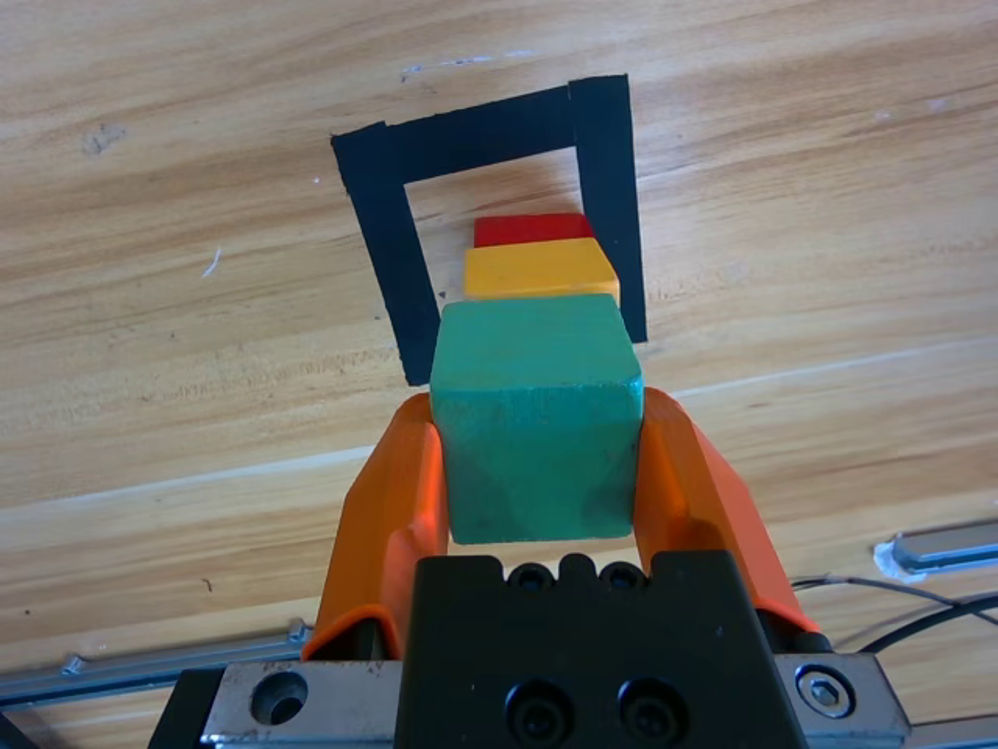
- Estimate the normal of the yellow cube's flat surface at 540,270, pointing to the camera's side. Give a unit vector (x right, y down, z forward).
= x=-0.09, y=-0.84, z=-0.53
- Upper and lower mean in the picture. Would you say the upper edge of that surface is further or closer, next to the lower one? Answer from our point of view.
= Further
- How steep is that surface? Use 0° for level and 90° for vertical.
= 89 degrees
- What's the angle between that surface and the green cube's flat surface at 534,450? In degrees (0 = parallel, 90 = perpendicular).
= 88 degrees
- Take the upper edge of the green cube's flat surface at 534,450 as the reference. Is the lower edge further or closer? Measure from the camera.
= Further
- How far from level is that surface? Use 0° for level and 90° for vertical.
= 2 degrees
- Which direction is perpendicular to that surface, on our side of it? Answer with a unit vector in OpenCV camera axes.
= x=-0.01, y=0.50, z=-0.87
